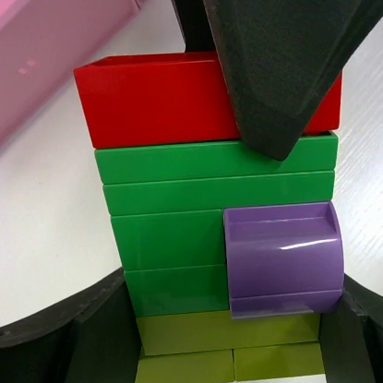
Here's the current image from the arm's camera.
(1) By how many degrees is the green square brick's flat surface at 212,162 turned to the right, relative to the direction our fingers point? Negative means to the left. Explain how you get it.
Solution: Normal (right, down, forward): (-0.03, 0.43, -0.90)
Fingers: (0.10, -0.71, 0.70)
Result: 6
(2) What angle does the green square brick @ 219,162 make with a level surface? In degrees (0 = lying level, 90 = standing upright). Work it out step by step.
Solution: Ends: right 337,159; left 96,165
Axis, left to right (right, down, forward): (1.00, -0.04, -0.06)
Up: (-0.10, 0.00, -0.99)
Result: 2 deg
